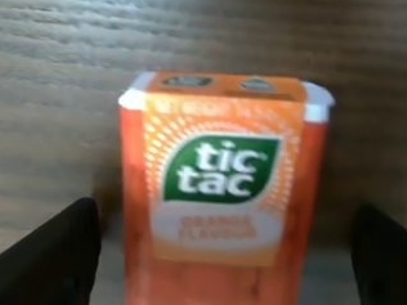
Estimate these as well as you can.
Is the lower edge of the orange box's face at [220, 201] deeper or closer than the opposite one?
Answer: Deeper
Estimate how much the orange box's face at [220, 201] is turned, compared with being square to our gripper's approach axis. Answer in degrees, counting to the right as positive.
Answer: 3
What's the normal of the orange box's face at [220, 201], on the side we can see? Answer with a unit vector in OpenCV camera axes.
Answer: (-0.04, 0.47, -0.88)
